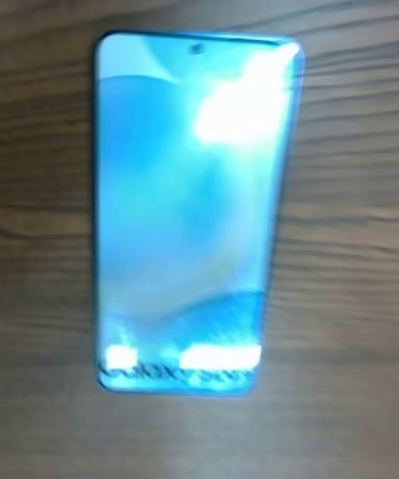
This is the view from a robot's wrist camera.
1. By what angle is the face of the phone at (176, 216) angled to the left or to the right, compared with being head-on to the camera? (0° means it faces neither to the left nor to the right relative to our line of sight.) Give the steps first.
Normal (right, down, forward): x=0.07, y=0.33, z=-0.94
Result: Right by 1 deg.
